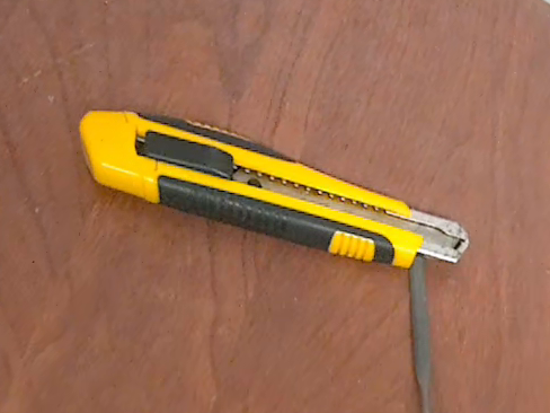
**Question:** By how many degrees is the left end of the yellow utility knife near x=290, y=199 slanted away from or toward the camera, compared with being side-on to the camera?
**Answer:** 3° toward the camera

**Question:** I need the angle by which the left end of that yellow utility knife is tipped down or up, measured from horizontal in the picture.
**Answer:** 18° up

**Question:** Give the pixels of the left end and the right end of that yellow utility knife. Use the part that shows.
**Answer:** x=79, y=133 and x=465, y=255

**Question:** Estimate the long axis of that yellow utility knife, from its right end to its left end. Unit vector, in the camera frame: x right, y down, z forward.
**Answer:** x=-0.98, y=-0.22, z=-0.03

